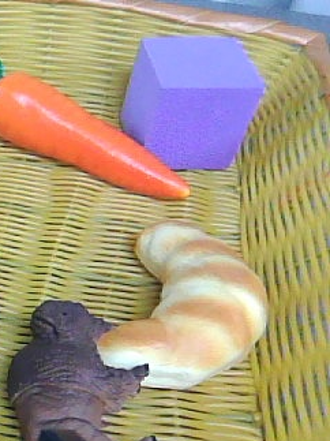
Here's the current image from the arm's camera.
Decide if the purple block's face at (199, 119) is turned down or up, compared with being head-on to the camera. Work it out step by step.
Normal (right, down, forward): x=0.21, y=0.68, z=-0.70
Result: down
